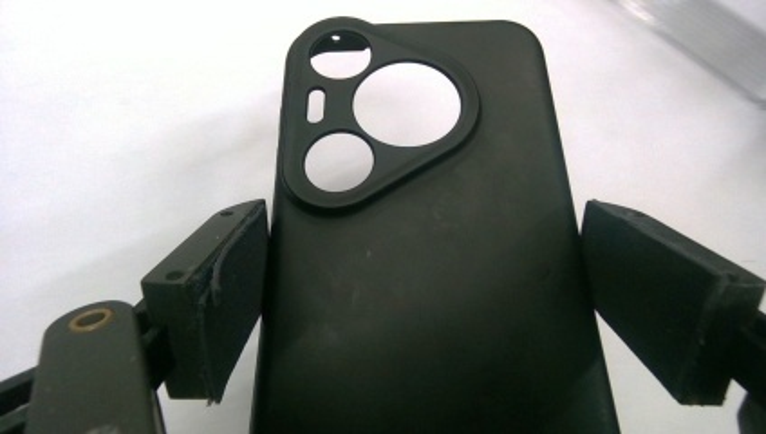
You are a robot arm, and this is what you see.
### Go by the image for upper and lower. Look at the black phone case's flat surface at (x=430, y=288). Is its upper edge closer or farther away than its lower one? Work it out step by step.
Normal (right, down, forward): (0.02, -0.34, -0.94)
Result: Farther away.

